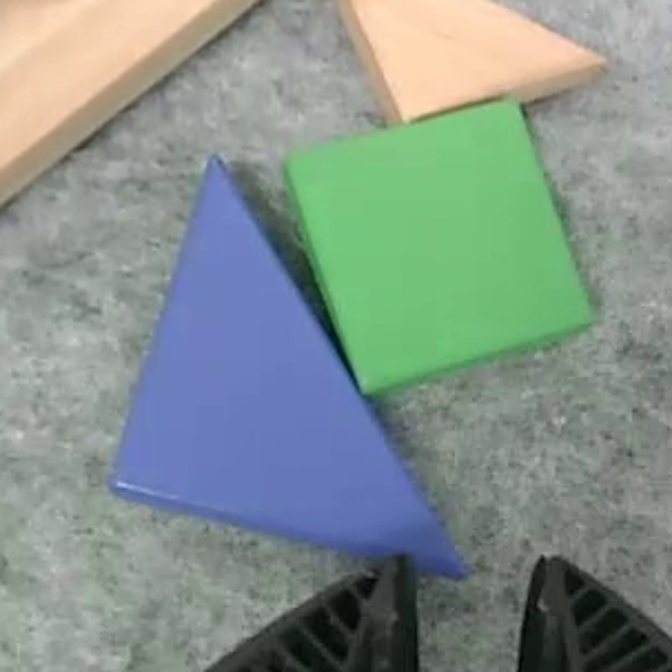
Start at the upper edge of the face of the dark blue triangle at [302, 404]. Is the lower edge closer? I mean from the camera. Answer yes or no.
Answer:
yes
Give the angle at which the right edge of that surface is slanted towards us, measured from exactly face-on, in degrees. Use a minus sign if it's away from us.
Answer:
-2
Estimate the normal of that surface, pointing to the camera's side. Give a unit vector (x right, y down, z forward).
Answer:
(0.06, -0.21, -0.98)
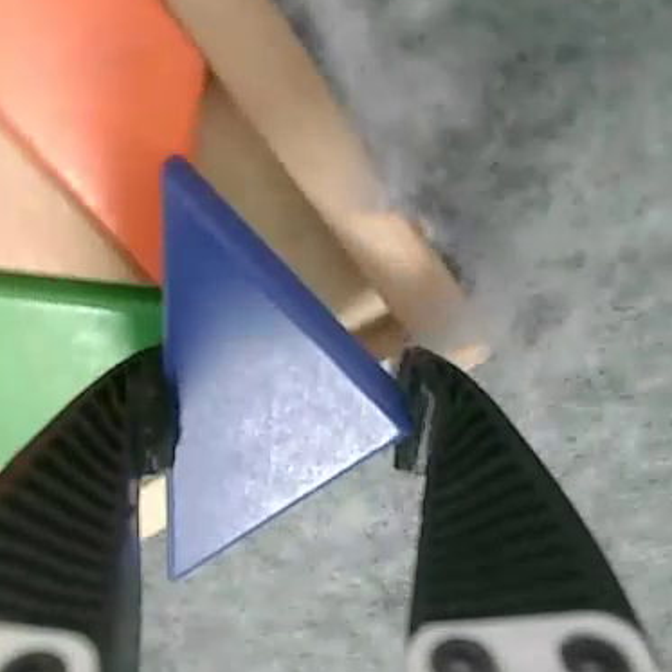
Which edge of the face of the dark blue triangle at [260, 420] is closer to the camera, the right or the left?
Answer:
the right edge
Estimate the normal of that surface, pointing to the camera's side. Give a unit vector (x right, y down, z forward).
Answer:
(-0.08, 0.47, -0.88)
